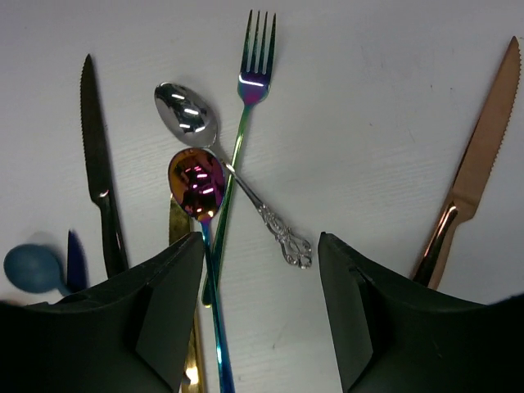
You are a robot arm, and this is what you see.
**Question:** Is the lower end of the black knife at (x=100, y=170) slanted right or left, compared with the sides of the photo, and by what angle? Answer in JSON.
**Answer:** {"direction": "right", "degrees": 9}

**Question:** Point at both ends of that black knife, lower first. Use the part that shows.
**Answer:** (x=118, y=276) and (x=81, y=55)

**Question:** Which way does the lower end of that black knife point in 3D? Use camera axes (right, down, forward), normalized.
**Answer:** [0.19, 0.98, -0.04]

